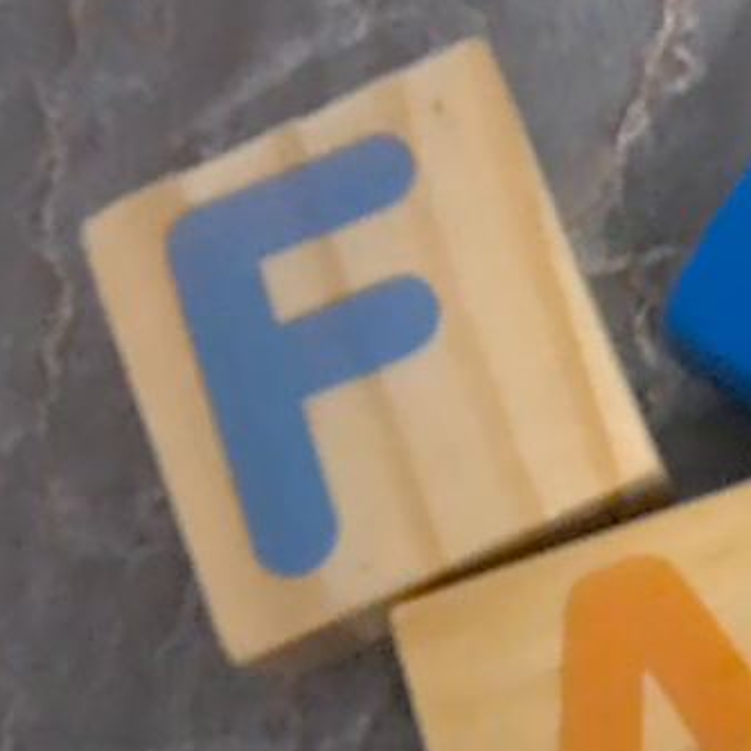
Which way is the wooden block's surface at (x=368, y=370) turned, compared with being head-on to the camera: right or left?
left
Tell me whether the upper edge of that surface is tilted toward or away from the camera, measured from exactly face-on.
away from the camera
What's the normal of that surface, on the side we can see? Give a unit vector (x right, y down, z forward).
x=-0.25, y=-0.19, z=-0.95
